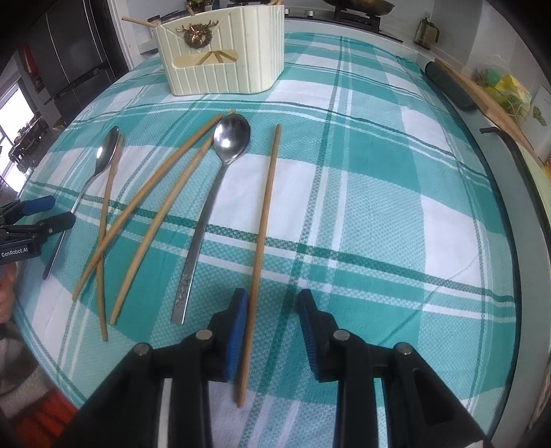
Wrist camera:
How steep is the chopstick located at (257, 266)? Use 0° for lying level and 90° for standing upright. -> 0 degrees.
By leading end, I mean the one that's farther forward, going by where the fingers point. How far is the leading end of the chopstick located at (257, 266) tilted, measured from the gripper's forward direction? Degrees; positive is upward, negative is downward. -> 51
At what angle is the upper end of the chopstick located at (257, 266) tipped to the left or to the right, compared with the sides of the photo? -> 8 degrees right.
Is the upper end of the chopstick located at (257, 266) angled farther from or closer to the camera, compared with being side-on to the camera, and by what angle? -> 27 degrees farther.
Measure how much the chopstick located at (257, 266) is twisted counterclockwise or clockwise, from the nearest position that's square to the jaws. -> 8 degrees CW.
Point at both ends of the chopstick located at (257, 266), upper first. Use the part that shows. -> (278, 124) and (240, 407)
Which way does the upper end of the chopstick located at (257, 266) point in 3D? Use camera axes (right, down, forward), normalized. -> [0.10, -0.88, 0.47]
